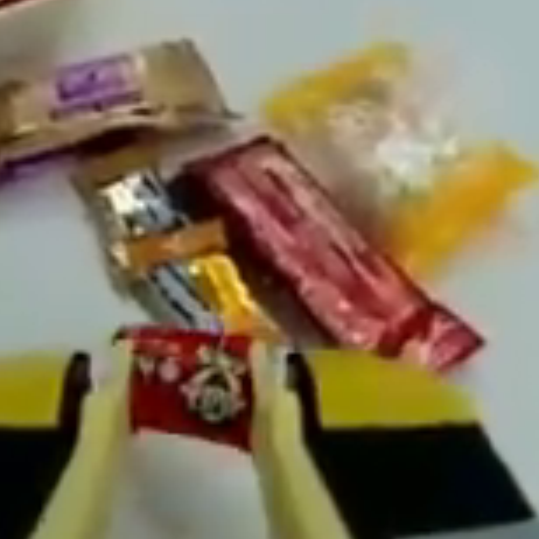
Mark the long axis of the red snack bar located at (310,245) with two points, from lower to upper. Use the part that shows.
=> (406,346) and (215,142)
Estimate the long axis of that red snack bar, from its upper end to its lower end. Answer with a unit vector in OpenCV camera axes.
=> (0.60, 0.70, -0.38)
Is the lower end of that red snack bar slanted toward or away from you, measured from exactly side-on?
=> Toward.
